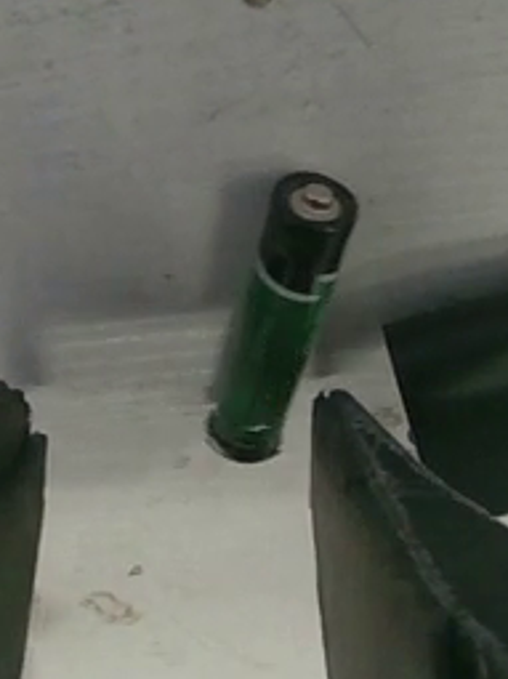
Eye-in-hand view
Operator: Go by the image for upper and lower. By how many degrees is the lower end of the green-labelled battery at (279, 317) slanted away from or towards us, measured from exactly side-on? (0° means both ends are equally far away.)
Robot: 44° away from us.
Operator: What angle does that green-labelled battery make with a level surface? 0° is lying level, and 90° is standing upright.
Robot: 0°.
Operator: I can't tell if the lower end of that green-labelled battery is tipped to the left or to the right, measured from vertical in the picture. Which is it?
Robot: To the left.
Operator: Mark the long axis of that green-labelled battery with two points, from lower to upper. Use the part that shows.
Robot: (235, 460) and (323, 176)
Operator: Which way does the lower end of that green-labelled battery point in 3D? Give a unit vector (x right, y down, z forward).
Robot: x=-0.20, y=0.69, z=0.70
